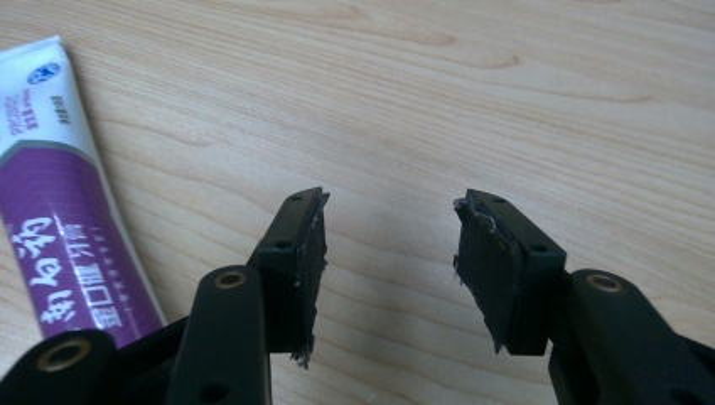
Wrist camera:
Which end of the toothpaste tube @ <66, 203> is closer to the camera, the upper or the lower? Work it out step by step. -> Ends: upper <21, 36>; lower <105, 352>
Axis, lower to upper (right, down, forward): [-0.51, -0.77, 0.39]
Result: Lower.
